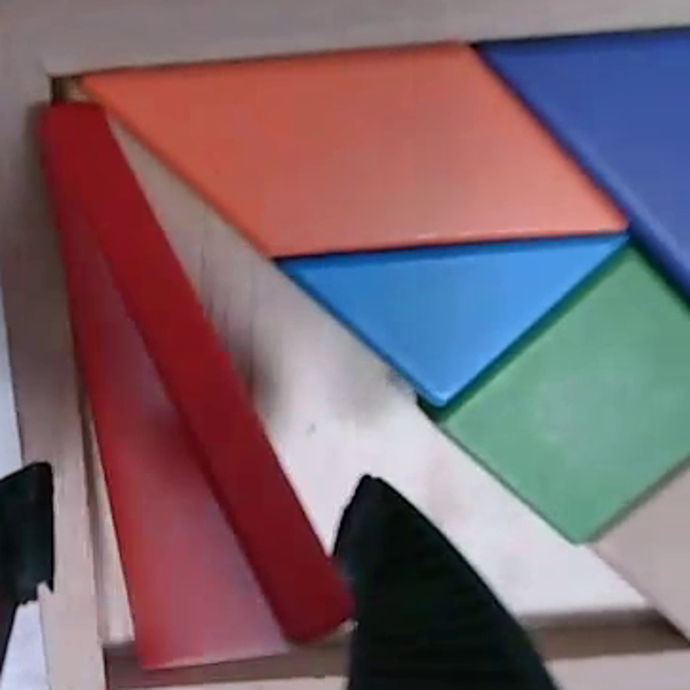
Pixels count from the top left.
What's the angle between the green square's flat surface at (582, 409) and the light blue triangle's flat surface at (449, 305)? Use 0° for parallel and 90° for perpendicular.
1°

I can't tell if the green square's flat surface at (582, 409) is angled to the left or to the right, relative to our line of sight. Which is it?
to the right

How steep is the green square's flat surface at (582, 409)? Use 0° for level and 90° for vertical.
1°

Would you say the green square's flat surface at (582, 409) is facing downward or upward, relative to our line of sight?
downward

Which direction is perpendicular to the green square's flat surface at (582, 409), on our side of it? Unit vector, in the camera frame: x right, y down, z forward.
x=0.30, y=0.35, z=-0.89

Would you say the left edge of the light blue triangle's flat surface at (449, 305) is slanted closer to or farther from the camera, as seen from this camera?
closer to the camera

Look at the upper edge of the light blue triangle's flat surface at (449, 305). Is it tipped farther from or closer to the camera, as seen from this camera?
closer to the camera

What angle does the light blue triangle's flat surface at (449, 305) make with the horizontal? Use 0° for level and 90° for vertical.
2°

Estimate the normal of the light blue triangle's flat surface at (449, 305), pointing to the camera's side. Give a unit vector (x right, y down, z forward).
x=0.29, y=0.34, z=-0.89

